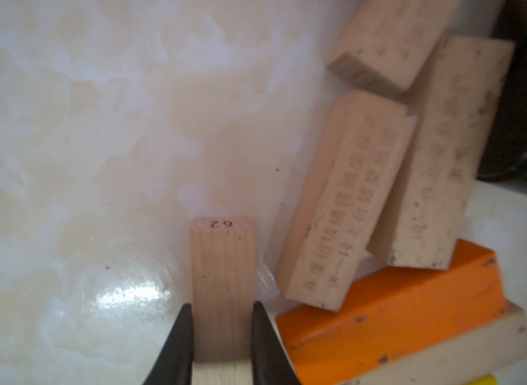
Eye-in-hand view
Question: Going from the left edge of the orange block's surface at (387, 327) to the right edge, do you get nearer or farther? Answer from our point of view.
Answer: Farther.

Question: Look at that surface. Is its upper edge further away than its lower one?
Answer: No.

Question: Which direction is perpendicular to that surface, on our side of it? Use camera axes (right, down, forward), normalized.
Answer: (0.21, 0.18, -0.96)

